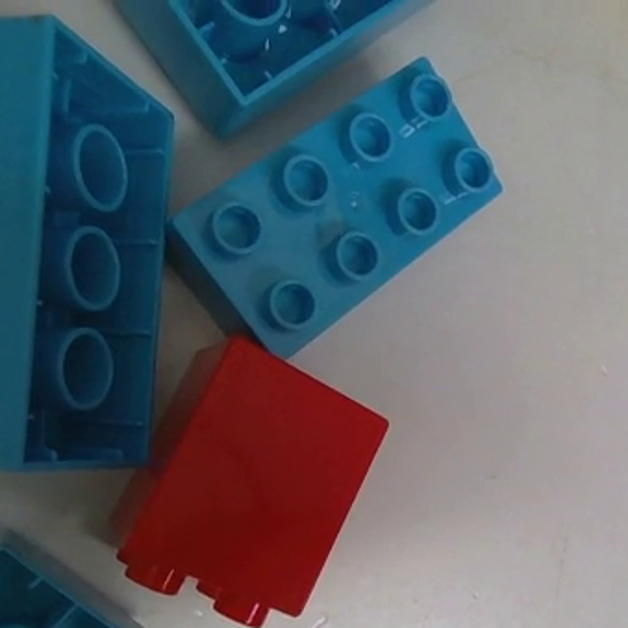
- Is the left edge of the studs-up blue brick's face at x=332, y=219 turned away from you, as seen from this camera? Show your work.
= Normal (right, down, forward): [0.33, -0.11, -0.94]
Result: no
